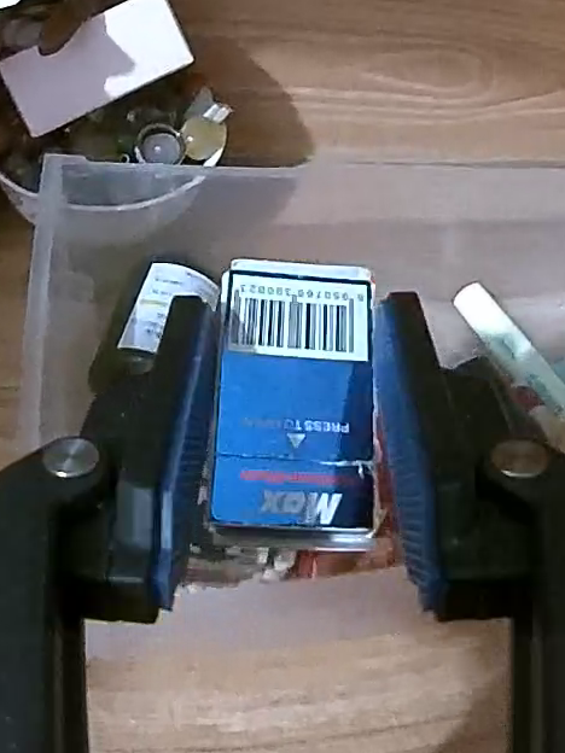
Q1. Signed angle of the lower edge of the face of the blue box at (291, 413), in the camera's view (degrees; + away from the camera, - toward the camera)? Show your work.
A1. Normal (right, down, forward): [0.06, -0.28, -0.96]
Result: -13

